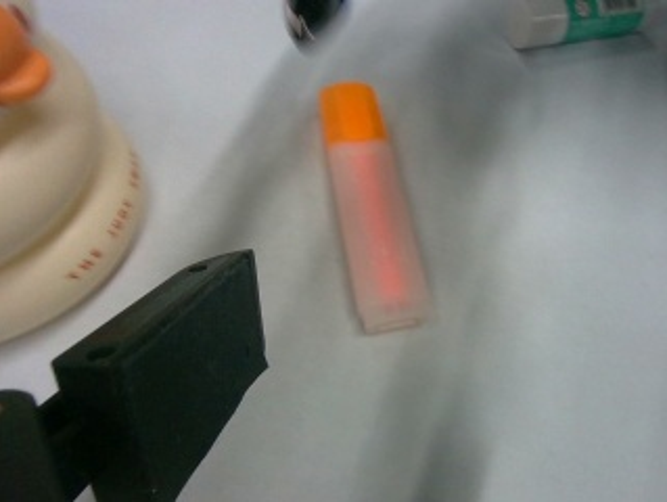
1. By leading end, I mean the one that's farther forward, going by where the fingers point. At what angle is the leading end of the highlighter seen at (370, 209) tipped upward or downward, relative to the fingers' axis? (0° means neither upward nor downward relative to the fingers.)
47 deg upward.
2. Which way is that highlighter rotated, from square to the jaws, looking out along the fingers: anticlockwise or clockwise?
Anticlockwise.
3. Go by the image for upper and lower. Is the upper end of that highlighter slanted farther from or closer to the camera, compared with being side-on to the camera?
Farther from the camera.
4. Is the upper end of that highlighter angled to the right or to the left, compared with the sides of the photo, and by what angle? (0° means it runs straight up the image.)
13 deg to the left.
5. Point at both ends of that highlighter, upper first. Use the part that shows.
(341, 82) and (397, 328)
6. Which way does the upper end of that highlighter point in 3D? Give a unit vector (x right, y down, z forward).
[-0.16, -0.88, 0.46]
